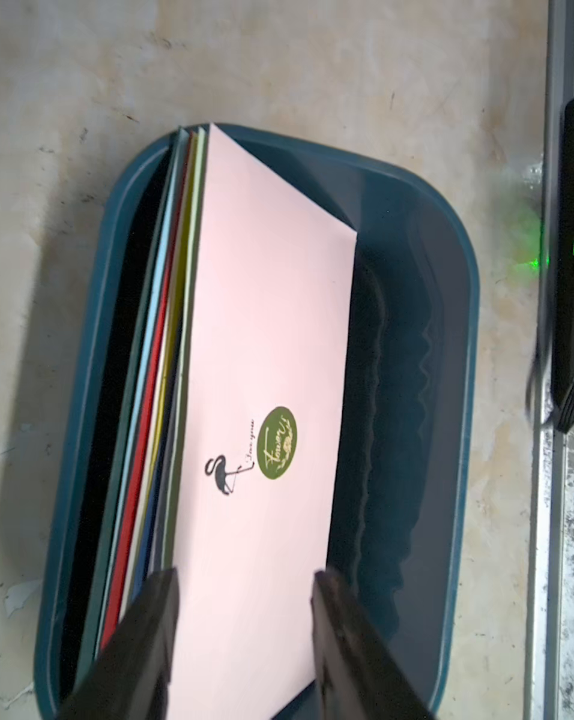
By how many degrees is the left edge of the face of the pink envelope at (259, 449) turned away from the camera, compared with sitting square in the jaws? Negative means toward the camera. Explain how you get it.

Normal (right, down, forward): [0.75, 0.02, -0.66]
Line between the fingertips: [1.00, 0.00, 0.09]
Result: -43

